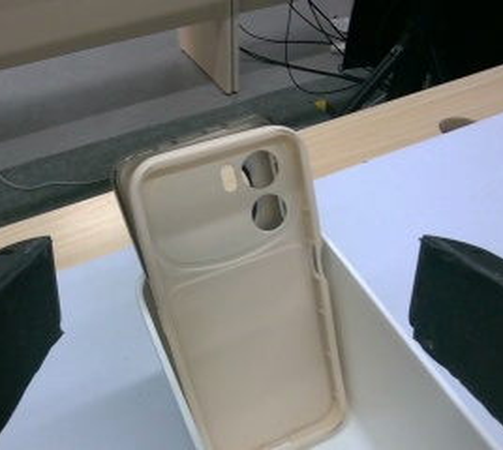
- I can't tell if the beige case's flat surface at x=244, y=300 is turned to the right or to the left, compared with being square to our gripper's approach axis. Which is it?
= to the right
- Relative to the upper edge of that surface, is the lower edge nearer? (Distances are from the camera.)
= no
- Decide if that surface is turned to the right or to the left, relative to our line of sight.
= to the right
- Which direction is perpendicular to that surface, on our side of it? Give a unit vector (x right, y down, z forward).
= [0.37, 0.20, -0.91]
